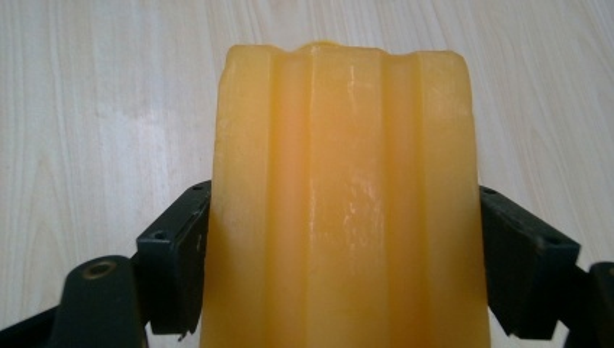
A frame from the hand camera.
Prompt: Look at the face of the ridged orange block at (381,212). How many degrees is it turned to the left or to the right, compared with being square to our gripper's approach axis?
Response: right by 4°

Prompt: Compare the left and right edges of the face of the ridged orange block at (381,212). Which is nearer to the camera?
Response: left

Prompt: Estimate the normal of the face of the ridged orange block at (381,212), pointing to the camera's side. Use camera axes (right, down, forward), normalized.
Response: (0.07, -0.14, -0.99)

